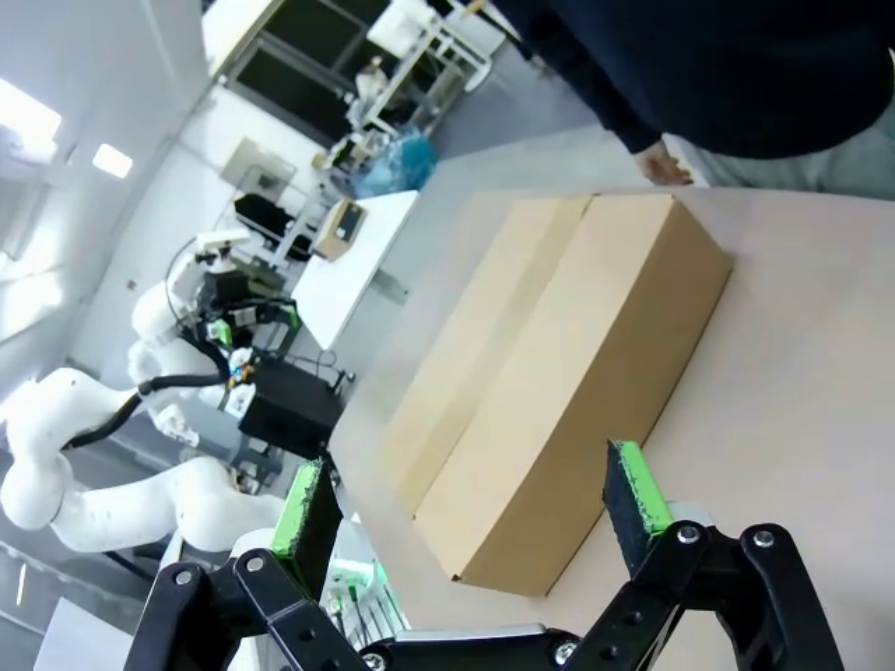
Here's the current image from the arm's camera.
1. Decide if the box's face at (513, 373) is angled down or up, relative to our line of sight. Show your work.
Normal (right, down, forward): x=-0.77, y=-0.46, z=-0.45
Result: up
